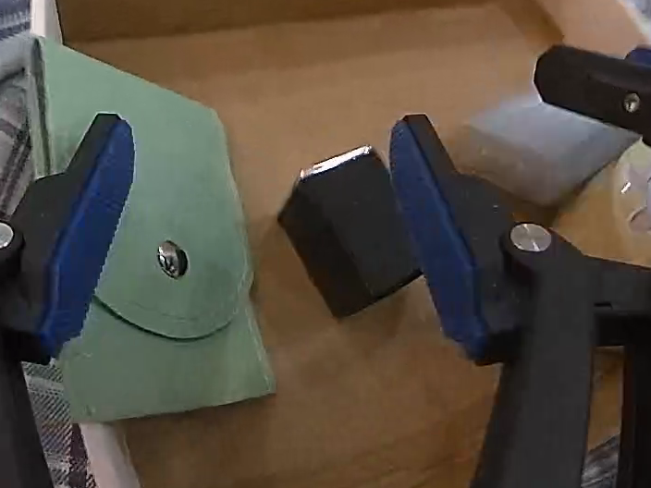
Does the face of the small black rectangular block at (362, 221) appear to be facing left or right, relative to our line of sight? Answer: Right
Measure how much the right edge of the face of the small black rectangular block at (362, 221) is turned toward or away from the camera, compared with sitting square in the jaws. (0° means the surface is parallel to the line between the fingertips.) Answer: 8 degrees away
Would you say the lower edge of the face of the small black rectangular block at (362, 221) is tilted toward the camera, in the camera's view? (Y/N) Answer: Y
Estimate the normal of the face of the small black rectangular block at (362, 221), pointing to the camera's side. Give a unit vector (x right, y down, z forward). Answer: x=0.25, y=-0.30, z=-0.92
